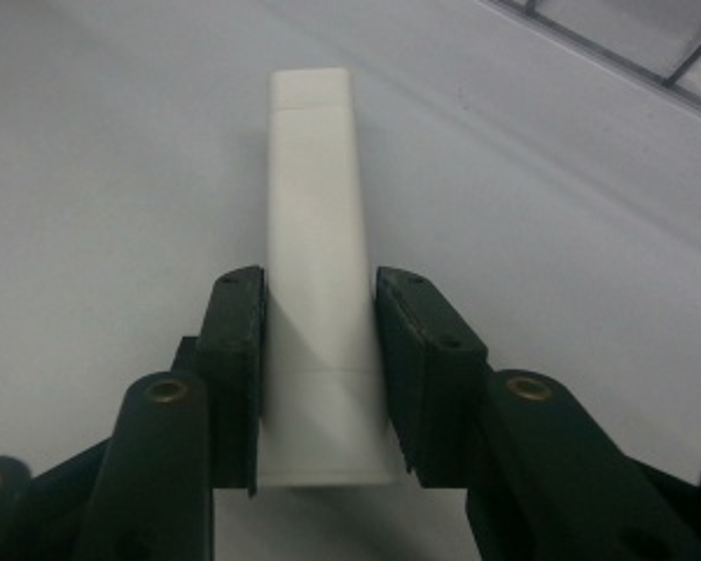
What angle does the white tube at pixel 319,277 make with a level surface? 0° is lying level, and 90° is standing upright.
4°
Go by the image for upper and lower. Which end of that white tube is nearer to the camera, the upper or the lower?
the lower end
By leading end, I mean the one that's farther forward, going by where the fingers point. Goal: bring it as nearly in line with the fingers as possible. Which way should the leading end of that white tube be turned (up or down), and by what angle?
turn it down by 48°
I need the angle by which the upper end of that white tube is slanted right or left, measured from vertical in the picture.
left by 2°
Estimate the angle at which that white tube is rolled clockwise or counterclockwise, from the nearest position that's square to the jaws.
0°
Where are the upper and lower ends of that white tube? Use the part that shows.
312,69 and 325,484
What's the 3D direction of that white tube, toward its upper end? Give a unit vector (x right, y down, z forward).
[-0.05, -0.91, 0.41]
